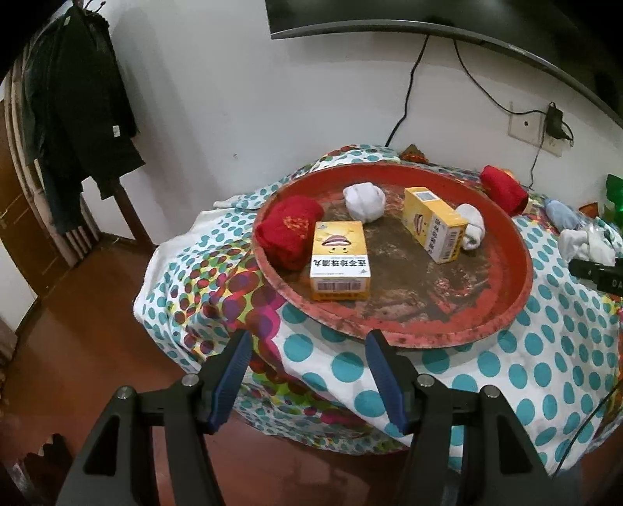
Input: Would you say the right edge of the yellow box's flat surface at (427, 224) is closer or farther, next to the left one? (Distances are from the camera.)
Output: Closer
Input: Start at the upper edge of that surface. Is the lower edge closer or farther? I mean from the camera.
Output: Farther
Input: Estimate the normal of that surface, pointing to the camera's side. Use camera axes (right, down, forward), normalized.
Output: [-0.97, 0.20, -0.12]
